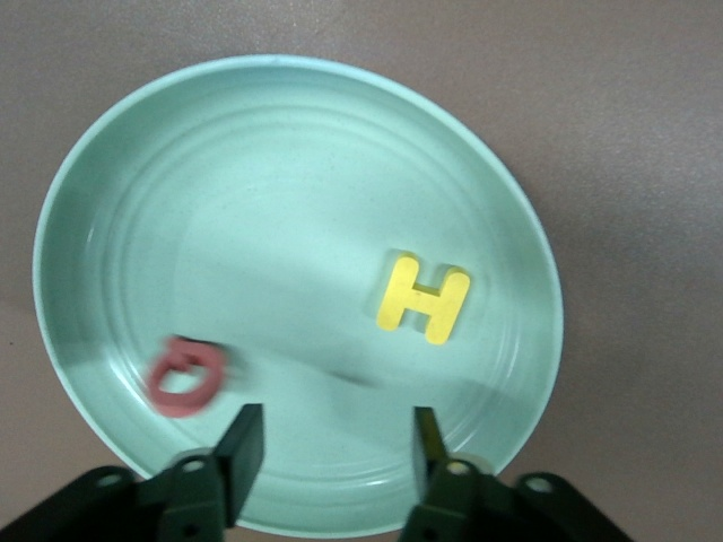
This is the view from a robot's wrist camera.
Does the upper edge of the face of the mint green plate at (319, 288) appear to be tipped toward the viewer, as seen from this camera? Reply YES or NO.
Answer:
YES
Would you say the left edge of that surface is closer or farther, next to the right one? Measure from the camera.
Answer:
Farther.
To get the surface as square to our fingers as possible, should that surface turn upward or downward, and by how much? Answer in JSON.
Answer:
{"turn": "up", "degrees": 15}
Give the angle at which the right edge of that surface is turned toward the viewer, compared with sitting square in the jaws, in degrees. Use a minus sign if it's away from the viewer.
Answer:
5
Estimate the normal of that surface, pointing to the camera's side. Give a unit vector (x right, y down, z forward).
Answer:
x=-0.09, y=0.34, z=-0.94
